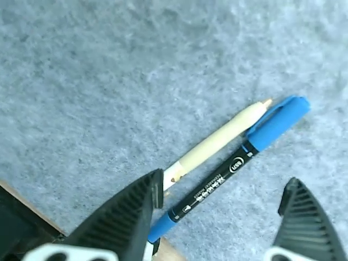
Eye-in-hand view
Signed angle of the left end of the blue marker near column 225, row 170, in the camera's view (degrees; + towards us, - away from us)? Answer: -14
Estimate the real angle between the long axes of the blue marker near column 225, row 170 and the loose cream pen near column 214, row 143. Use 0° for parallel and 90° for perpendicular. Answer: 6°.
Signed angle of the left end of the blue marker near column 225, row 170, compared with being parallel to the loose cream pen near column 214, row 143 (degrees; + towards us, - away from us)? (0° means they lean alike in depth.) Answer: -3
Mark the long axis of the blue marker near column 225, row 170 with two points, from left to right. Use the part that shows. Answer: column 148, row 240 and column 304, row 98
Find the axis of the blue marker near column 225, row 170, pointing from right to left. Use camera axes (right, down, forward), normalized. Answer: [-0.67, 0.70, 0.25]
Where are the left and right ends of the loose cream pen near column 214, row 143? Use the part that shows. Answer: column 159, row 185 and column 271, row 98
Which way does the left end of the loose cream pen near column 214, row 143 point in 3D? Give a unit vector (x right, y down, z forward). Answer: [-0.75, 0.62, 0.21]
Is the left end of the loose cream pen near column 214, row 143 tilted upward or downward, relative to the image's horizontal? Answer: Down.
